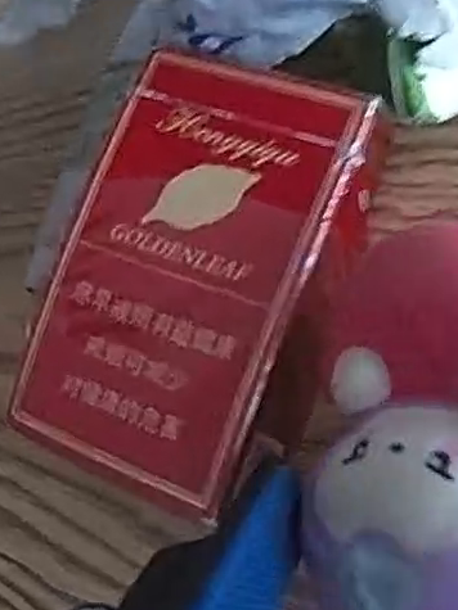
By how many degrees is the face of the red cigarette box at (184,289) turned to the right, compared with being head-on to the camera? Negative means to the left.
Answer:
-24
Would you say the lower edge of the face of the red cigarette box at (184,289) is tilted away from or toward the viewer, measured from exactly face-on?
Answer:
Toward the viewer
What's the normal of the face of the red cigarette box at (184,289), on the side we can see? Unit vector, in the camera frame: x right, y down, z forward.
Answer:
[-0.34, -0.25, -0.91]
